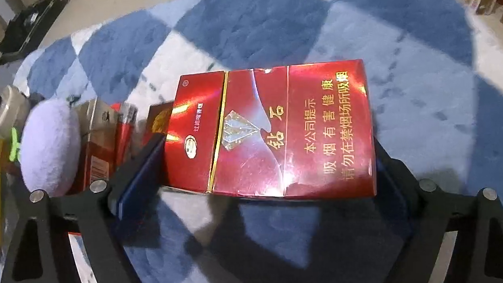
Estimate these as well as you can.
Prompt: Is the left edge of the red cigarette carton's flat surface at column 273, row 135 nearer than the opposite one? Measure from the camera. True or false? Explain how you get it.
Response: Normal (right, down, forward): [-0.28, -0.22, -0.94]
Result: false

